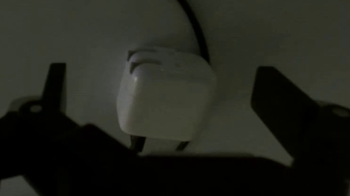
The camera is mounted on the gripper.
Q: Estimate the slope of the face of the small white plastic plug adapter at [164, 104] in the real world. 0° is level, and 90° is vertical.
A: 0°
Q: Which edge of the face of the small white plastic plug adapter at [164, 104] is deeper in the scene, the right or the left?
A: the right edge
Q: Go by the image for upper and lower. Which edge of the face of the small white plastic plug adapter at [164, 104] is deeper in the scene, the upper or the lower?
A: the lower edge
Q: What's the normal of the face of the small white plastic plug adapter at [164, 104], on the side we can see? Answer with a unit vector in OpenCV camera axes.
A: x=0.23, y=0.57, z=-0.79
